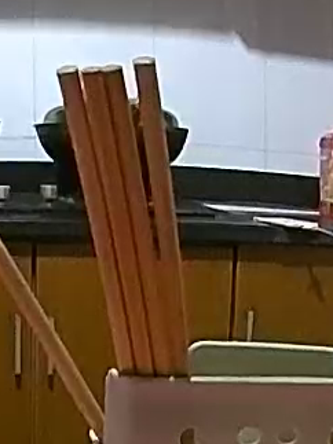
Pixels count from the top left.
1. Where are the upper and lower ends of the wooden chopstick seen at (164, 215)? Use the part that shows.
(141, 58) and (181, 373)
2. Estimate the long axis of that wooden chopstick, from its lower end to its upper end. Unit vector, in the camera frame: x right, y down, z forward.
x=-0.09, y=-0.87, z=-0.49
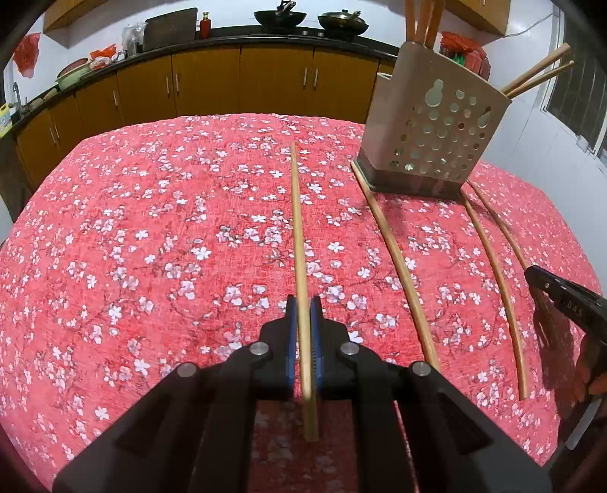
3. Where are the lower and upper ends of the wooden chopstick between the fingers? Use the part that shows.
(312, 441) and (292, 141)
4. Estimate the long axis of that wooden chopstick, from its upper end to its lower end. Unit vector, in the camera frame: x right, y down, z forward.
x=0.06, y=0.72, z=-0.69
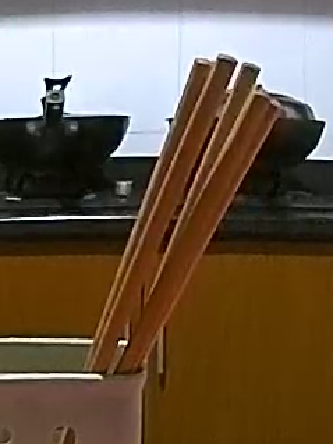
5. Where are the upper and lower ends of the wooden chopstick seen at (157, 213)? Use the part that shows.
(221, 54) and (96, 373)
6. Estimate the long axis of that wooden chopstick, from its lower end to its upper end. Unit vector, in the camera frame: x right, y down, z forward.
x=0.35, y=-0.89, z=-0.30
